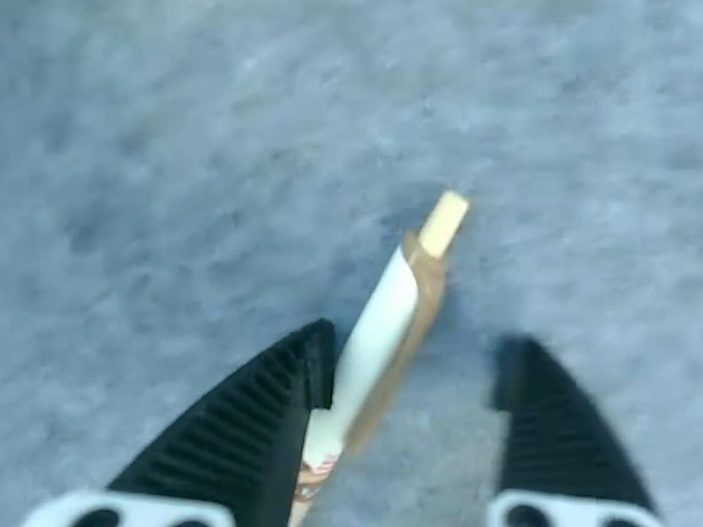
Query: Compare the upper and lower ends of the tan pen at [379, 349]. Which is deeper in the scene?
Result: The lower end
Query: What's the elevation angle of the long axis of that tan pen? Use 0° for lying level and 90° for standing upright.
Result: 3°
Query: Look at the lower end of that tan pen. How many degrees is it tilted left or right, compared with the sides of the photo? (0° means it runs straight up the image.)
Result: 27° left
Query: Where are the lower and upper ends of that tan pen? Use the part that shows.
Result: [290, 526] and [458, 193]
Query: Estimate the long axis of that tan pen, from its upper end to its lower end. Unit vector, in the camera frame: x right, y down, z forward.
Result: x=-0.39, y=0.85, z=0.37
